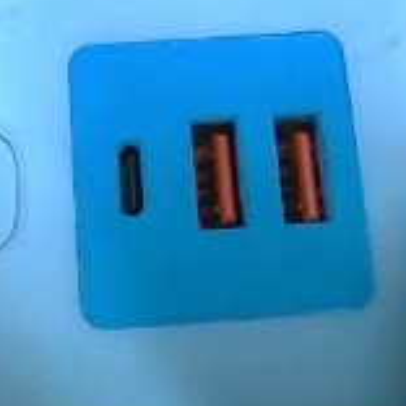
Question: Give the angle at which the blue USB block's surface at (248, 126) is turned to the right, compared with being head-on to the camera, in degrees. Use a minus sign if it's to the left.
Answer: 7

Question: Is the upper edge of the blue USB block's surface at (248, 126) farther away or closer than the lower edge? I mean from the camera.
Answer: farther away

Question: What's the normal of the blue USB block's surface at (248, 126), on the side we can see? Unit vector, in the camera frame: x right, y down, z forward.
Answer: x=0.07, y=-0.17, z=-0.98

